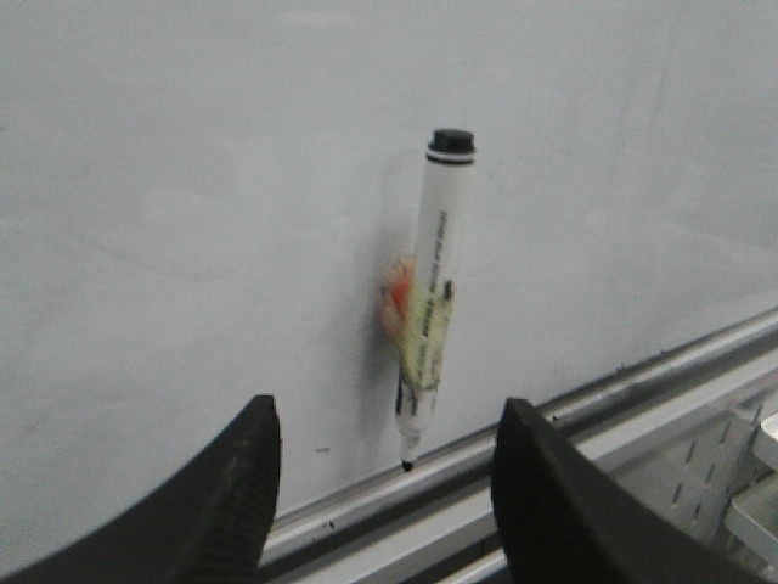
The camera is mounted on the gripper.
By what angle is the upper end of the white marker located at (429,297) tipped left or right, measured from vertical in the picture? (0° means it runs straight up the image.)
8 degrees right
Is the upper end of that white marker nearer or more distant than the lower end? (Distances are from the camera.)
nearer
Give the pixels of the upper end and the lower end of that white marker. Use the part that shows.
(453,129) and (405,470)
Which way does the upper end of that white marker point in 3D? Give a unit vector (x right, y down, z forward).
[0.09, -0.88, -0.46]
